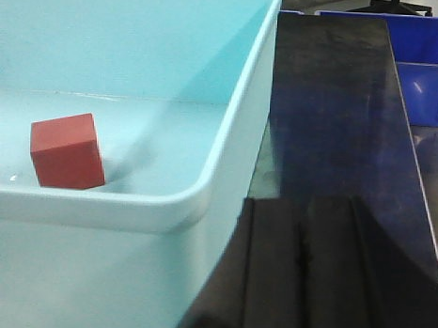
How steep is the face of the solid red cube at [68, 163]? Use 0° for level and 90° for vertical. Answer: 88 deg
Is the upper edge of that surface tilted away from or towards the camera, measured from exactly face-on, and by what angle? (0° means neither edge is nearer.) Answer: 33 deg towards the camera
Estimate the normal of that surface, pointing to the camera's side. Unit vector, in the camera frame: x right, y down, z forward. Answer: [0.32, 0.55, -0.77]
